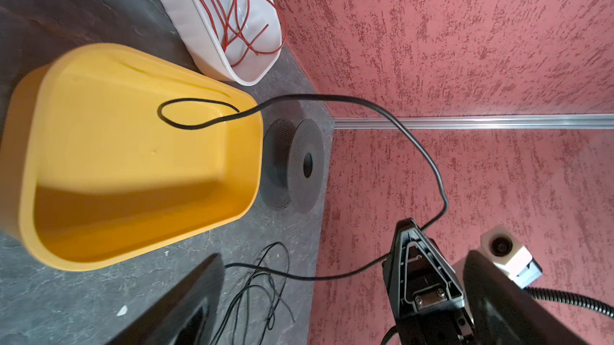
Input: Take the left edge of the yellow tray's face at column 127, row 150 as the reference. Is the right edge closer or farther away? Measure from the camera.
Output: farther away
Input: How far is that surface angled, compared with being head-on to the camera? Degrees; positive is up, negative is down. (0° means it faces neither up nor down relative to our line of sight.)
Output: -3
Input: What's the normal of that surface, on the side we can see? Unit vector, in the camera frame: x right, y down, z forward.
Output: x=0.91, y=0.07, z=-0.40
